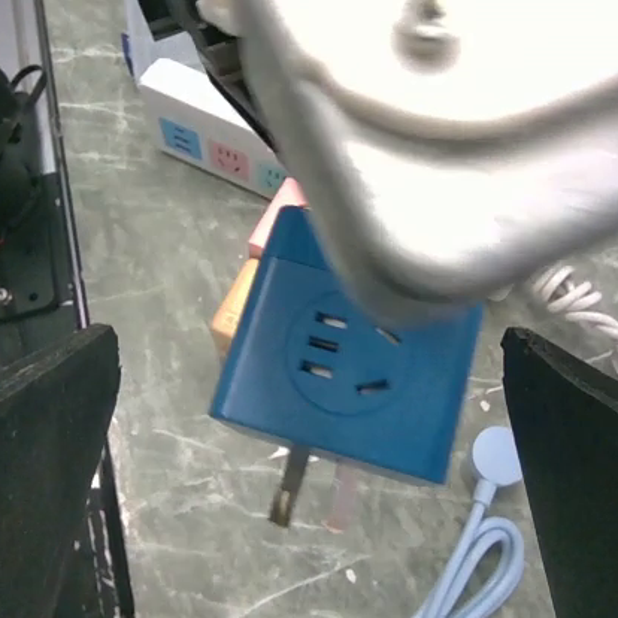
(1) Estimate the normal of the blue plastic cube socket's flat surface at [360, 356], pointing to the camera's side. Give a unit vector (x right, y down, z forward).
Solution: [-0.05, -0.25, -0.97]
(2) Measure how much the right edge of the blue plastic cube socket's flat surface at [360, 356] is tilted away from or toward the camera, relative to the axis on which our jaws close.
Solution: 0 degrees
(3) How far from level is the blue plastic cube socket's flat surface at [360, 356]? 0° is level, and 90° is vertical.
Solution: 5 degrees
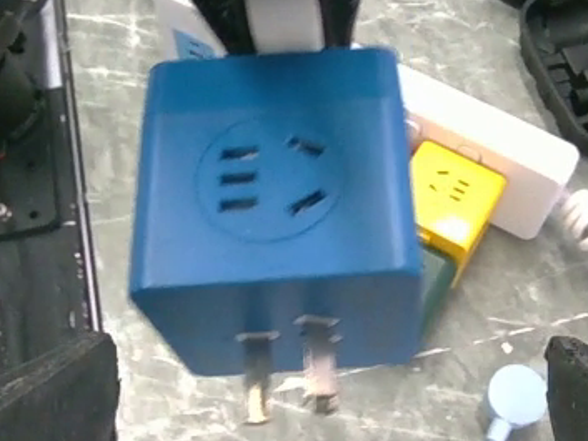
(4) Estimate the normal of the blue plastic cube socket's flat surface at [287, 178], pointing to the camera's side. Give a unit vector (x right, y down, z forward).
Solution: [-0.14, -0.48, -0.87]
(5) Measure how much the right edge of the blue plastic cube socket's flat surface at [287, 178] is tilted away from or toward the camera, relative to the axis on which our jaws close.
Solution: Toward by 3 degrees
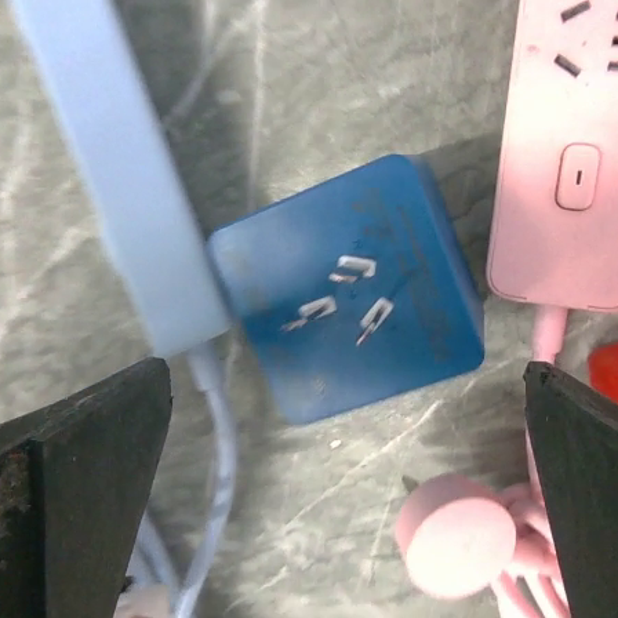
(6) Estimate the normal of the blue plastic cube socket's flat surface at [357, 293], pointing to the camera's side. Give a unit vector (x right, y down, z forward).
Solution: [-0.28, 0.26, -0.93]
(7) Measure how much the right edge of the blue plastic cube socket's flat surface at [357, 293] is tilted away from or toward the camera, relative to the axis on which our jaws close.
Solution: Toward by 10 degrees
